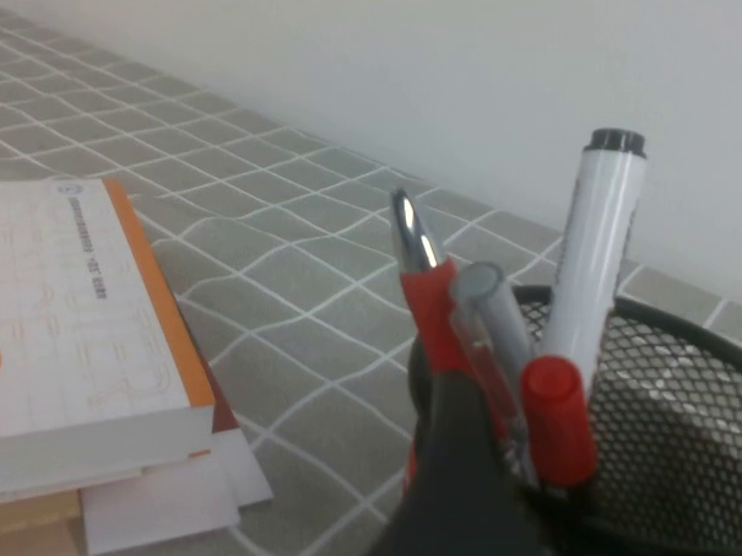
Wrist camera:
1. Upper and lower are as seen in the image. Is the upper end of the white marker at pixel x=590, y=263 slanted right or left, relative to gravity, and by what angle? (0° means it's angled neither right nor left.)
6° left
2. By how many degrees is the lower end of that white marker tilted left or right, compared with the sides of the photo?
13° left
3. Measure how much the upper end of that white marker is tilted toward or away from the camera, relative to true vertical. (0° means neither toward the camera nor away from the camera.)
33° away from the camera
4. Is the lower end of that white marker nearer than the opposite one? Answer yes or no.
yes
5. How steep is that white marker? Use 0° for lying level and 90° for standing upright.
57°
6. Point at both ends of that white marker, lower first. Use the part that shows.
x=560, y=391 and x=622, y=130
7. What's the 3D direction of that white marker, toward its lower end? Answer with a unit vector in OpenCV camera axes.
(-0.24, 0.97, -0.08)
